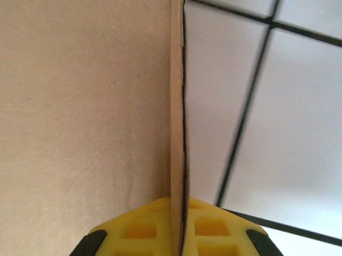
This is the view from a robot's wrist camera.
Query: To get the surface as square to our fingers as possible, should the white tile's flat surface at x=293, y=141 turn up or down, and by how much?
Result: Turn it 23 degrees down.
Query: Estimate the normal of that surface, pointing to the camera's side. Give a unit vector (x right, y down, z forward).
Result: x=-0.01, y=0.05, z=-1.00
